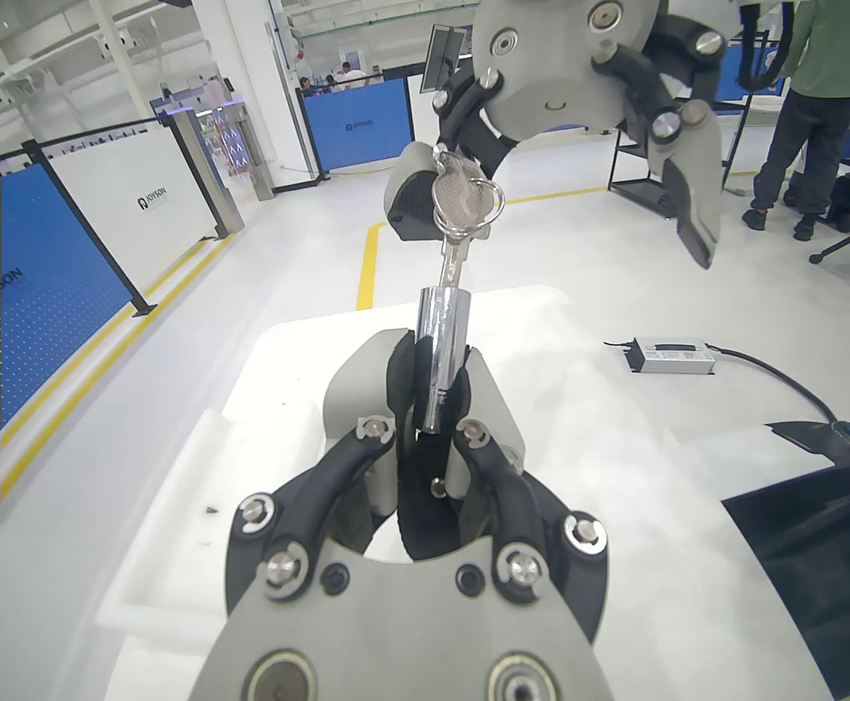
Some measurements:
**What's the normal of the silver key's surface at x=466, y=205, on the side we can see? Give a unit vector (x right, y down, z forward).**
(0.10, -0.04, -0.99)

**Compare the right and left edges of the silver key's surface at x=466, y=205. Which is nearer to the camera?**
the left edge

